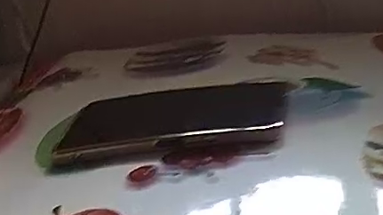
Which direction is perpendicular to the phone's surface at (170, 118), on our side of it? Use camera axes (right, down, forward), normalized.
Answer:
[-0.17, -0.88, -0.44]
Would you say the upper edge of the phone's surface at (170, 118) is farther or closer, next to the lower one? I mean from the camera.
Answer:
Farther
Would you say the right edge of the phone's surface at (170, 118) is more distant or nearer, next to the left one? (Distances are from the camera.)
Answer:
Nearer
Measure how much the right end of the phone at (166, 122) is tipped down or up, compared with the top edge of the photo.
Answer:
Up by 8°
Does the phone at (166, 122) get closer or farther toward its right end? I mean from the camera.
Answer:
Closer
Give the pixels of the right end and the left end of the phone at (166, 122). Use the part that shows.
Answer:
(287, 110) and (48, 143)
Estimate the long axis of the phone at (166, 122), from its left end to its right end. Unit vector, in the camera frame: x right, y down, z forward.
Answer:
[0.97, -0.07, -0.23]
